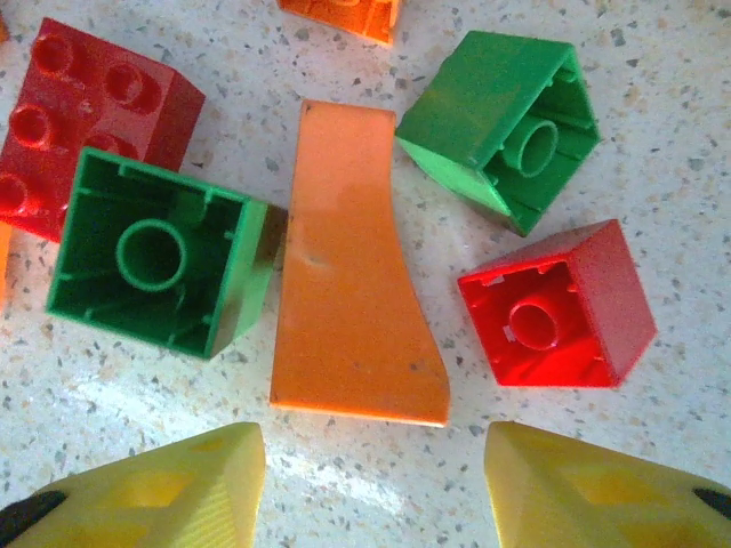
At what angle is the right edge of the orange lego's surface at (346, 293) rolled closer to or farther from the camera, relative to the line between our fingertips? 3 degrees farther from the camera
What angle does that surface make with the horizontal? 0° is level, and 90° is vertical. 3 degrees
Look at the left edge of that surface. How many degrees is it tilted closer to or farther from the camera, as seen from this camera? 0 degrees
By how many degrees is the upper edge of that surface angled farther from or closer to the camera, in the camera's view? 6 degrees closer to the camera
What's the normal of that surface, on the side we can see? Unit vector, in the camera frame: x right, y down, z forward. [0.04, 0.06, -1.00]
